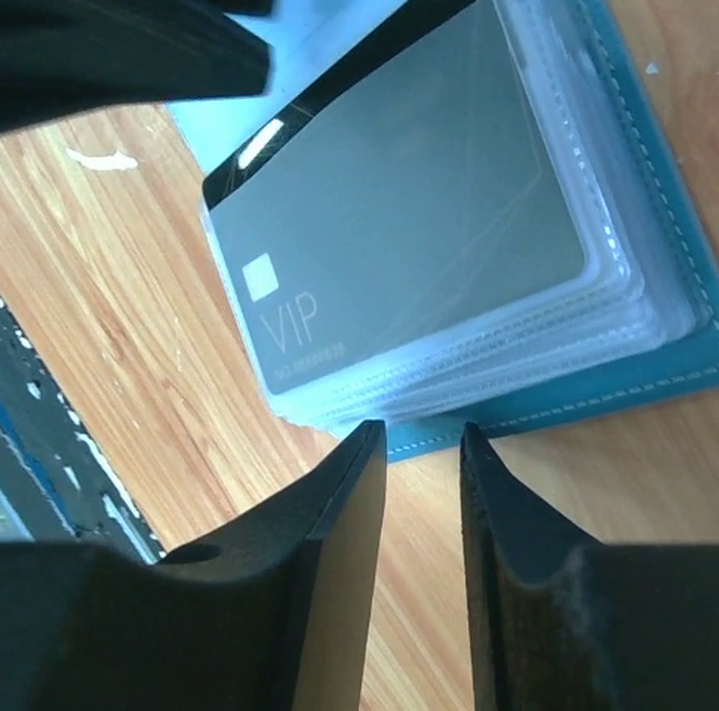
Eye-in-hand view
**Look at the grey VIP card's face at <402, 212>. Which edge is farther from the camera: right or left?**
Left

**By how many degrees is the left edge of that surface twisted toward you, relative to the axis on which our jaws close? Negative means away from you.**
-34

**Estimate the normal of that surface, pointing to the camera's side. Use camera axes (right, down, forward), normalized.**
[-0.66, 0.23, -0.71]

